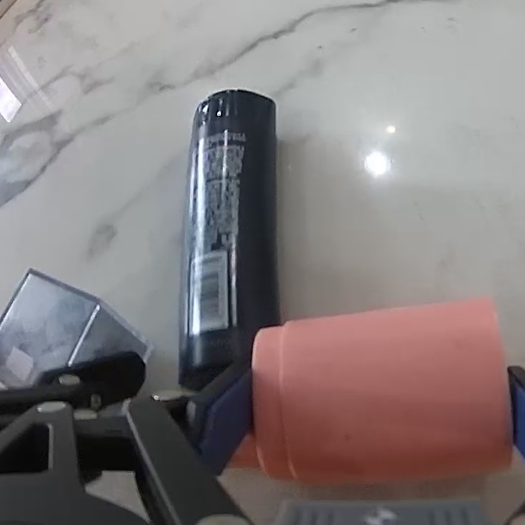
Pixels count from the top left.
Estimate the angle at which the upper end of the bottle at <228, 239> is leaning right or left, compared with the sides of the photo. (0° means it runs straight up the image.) 2 degrees right.
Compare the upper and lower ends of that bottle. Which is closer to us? The lower end.
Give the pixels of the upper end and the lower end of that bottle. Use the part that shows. <238, 89> and <227, 390>
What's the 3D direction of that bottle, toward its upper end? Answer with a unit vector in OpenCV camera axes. x=0.00, y=-0.87, z=0.50
